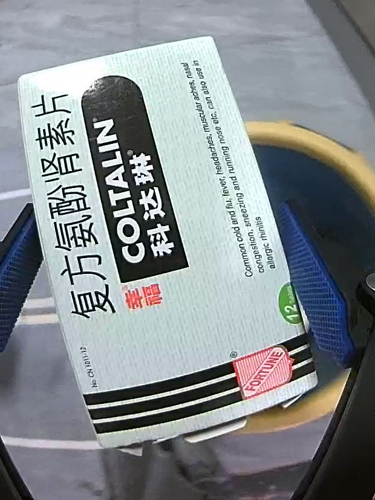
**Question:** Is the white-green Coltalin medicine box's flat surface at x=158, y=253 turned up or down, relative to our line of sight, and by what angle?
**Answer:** 5° up

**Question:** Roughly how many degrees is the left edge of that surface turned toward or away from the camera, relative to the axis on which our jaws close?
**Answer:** 4° toward

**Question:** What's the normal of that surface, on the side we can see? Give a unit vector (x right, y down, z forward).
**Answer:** [0.13, -0.11, -0.99]

